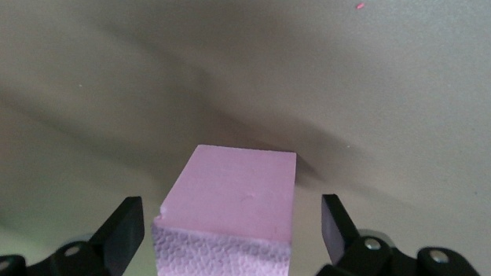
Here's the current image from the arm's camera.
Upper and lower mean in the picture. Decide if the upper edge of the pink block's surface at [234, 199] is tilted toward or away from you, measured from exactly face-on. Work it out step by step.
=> Normal (right, down, forward): (0.00, -0.87, -0.49)
Result: away
